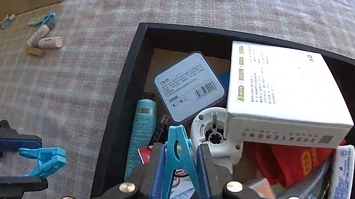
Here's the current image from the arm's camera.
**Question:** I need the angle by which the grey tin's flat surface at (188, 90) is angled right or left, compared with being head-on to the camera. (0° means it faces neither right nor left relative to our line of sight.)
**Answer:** Left by 12 degrees.

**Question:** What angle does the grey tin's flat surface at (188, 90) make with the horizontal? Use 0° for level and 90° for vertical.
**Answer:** 8 degrees.

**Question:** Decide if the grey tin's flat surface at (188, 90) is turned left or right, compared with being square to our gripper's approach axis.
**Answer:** Left.

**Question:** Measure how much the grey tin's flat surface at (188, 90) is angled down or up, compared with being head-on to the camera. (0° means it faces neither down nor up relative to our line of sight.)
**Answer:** Up by 24 degrees.

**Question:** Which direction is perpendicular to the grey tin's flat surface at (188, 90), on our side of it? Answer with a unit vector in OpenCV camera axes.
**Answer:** x=-0.24, y=-0.36, z=-0.90

